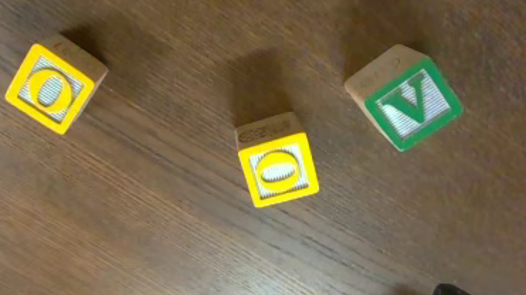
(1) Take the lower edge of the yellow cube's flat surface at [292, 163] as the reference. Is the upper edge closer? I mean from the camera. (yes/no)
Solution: yes
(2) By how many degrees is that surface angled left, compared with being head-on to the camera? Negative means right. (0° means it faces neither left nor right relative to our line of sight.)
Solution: -10
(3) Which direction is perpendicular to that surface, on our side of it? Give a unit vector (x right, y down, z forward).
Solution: x=0.11, y=0.36, z=-0.93
